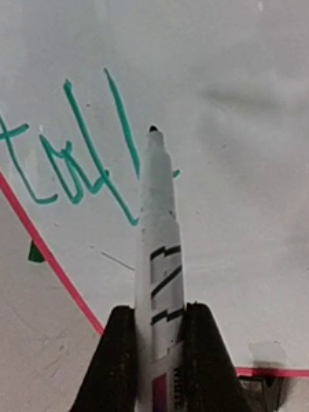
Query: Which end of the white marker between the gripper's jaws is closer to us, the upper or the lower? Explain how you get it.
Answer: Ends: upper x=157, y=126; lower x=163, y=411
Axis, lower to upper (right, down, forward): [-0.01, -0.76, 0.64]
Result: Lower.
